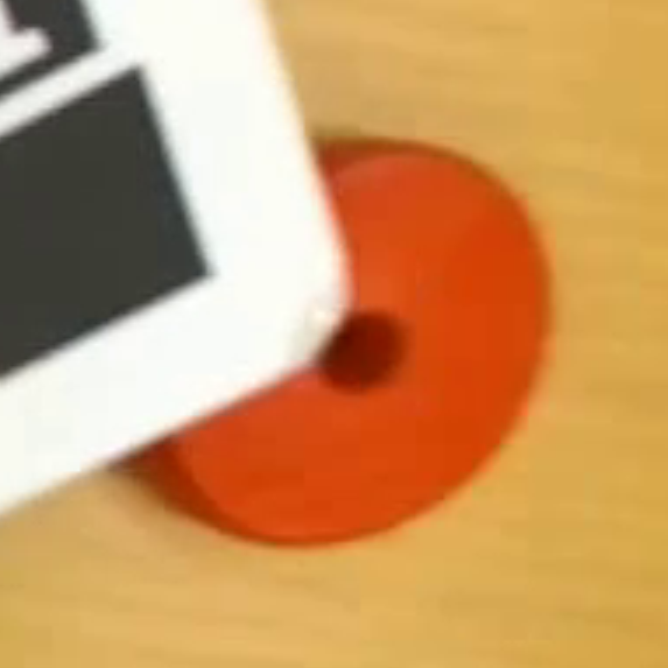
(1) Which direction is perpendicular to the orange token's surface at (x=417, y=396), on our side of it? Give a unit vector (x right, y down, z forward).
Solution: (0.46, 0.17, -0.87)
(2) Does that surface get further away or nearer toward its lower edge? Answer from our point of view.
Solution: Further away
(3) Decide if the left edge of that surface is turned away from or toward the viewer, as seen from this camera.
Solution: Toward the viewer
